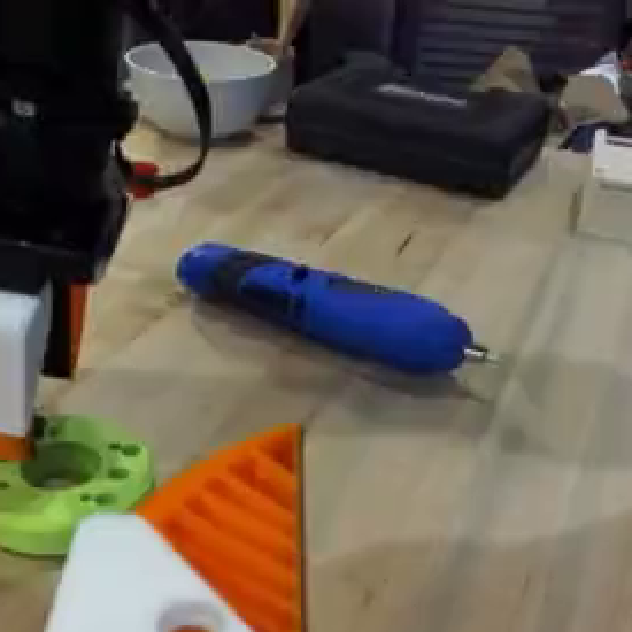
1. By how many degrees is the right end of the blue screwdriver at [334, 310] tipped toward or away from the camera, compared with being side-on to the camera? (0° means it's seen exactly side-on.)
25 degrees toward
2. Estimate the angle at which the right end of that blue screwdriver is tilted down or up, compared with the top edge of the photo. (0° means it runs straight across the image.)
18 degrees down
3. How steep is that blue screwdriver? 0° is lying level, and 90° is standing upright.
2 degrees
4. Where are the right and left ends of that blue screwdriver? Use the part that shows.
[490, 360] and [179, 260]
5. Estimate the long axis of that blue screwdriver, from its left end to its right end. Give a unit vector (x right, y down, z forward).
x=0.86, y=0.28, z=-0.43
